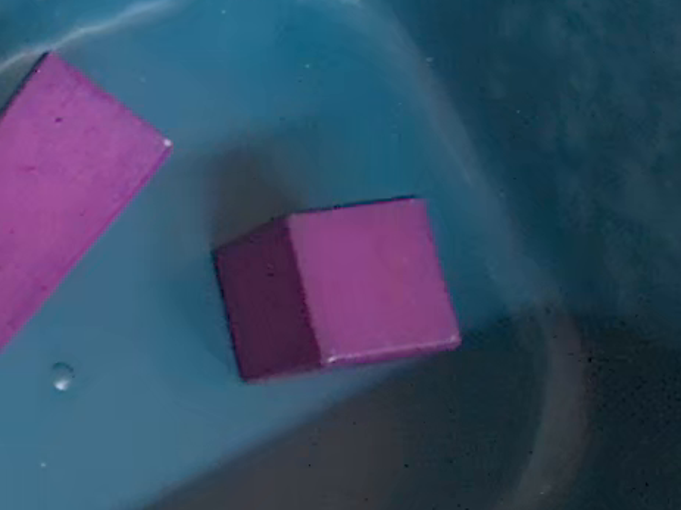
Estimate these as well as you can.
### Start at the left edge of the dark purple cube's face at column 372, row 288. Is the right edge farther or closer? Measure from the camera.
Farther

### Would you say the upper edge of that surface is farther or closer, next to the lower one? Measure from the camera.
Farther

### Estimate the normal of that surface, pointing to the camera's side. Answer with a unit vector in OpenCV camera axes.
(0.52, -0.25, -0.82)

